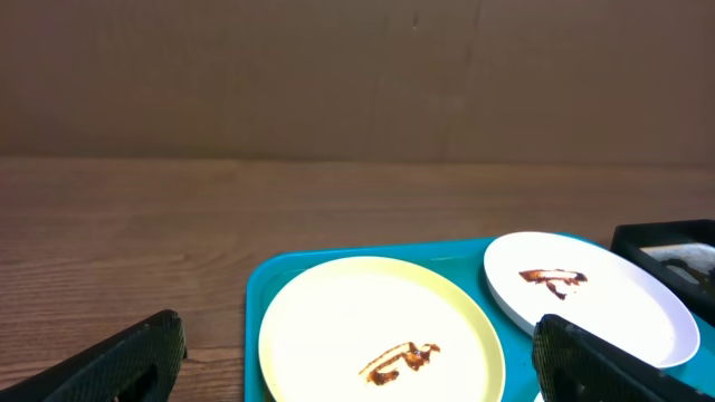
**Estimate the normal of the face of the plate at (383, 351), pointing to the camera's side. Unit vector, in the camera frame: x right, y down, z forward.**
(0.09, -0.86, -0.50)

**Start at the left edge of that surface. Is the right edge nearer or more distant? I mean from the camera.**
more distant

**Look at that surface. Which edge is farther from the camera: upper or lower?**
upper

